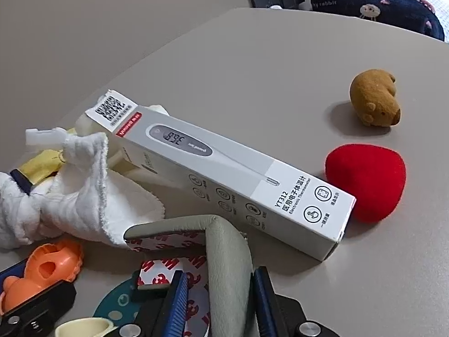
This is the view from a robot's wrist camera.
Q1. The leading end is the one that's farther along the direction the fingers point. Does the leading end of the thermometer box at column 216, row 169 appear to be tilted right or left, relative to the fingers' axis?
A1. Left.

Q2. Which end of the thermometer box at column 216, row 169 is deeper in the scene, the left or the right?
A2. Left.

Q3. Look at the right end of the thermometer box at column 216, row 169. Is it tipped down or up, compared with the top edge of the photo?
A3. Down.

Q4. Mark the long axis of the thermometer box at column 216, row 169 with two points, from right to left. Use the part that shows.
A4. column 341, row 239 and column 88, row 105

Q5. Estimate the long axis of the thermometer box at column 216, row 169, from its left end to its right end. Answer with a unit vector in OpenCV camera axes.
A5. x=0.82, y=0.43, z=-0.38

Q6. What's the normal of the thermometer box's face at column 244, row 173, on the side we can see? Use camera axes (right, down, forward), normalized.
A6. x=-0.12, y=-0.56, z=-0.82

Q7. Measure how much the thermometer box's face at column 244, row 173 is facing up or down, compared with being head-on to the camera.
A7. 33° up.

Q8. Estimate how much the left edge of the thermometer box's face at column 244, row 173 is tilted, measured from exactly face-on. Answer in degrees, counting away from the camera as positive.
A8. 4

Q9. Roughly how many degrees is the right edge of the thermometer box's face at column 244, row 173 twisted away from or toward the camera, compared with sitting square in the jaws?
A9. 8° toward.

